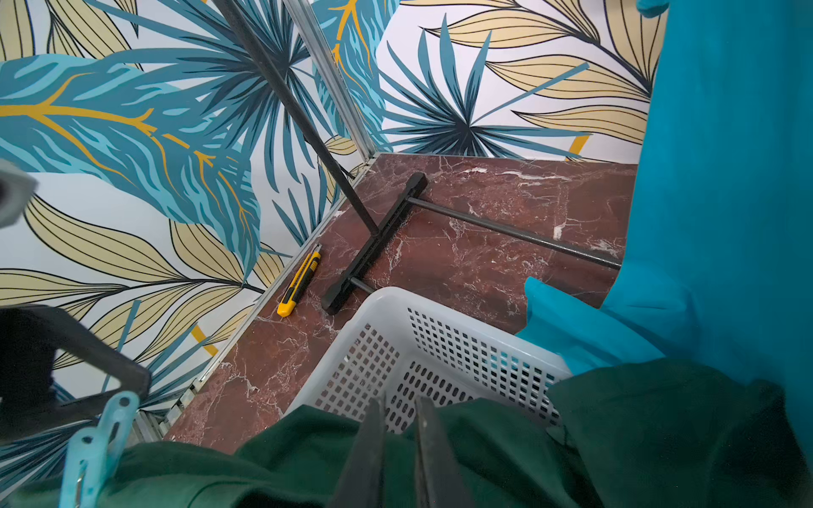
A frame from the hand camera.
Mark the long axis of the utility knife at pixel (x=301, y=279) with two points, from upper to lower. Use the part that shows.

(x=321, y=245) and (x=280, y=316)

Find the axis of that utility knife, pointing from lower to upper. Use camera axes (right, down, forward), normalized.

(0.32, -0.78, 0.53)

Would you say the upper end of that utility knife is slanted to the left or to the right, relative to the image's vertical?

Right.

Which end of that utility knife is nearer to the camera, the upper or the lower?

Lower.

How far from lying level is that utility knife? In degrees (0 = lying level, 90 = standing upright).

1 deg.

